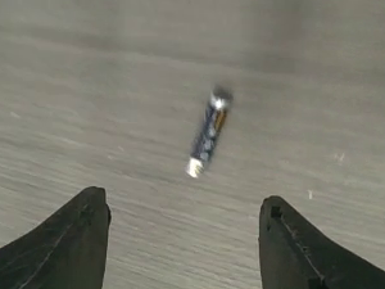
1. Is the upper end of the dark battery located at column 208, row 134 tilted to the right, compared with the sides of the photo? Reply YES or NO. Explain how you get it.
Ends: upper column 224, row 90; lower column 193, row 177
Result: YES
